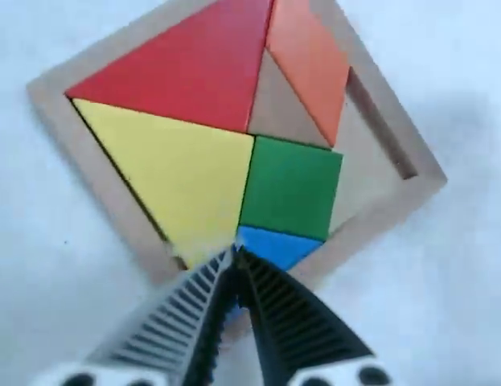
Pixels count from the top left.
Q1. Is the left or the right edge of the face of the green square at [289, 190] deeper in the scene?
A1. right

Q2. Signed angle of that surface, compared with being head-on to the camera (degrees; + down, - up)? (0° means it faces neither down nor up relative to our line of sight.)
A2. -1

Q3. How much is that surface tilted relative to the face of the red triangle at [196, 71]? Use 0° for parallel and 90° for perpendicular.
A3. 1°

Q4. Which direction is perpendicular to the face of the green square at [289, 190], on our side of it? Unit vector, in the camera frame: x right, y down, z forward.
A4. [0.12, 0.00, -0.99]

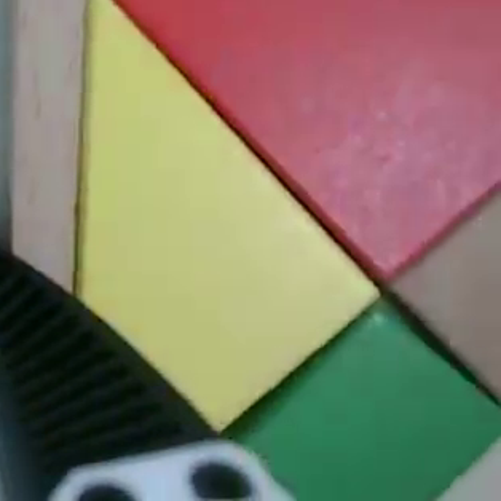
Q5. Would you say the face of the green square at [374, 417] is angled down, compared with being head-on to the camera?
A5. yes

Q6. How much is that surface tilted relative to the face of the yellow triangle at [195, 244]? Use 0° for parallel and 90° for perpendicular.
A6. 8°

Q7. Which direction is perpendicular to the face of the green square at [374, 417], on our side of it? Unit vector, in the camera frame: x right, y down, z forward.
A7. [0.37, 0.31, -0.88]

